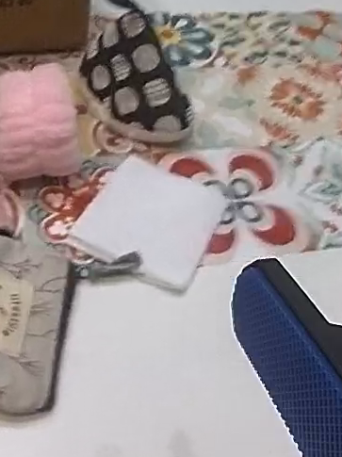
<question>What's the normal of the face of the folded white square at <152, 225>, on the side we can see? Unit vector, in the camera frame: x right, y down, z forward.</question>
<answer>x=0.16, y=-0.61, z=-0.77</answer>
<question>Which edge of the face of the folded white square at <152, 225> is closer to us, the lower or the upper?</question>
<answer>lower</answer>
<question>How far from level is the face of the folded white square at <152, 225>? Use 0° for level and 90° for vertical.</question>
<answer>1°</answer>
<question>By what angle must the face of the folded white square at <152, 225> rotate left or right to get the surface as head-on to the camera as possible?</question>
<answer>turn it 10° left</answer>
